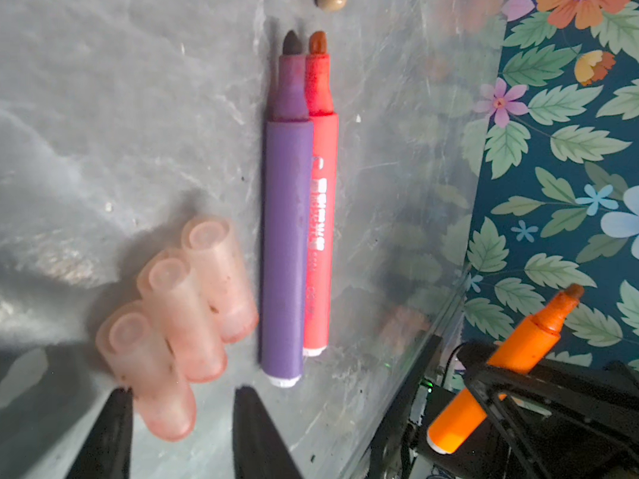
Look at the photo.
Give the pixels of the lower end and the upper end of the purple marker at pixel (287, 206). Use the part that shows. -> (279, 386) and (294, 30)
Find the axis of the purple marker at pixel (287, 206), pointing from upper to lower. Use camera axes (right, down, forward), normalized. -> (-0.08, 0.92, 0.38)
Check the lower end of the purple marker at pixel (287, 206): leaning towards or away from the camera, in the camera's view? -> away
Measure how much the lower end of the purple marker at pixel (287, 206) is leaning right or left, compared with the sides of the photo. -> left by 2 degrees
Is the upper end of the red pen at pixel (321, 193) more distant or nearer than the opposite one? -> nearer
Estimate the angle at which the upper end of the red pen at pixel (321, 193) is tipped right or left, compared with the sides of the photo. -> right by 1 degree
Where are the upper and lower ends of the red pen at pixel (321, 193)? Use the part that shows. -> (322, 31) and (319, 357)
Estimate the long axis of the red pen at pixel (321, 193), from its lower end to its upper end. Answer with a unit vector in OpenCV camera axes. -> (0.03, -0.90, -0.43)
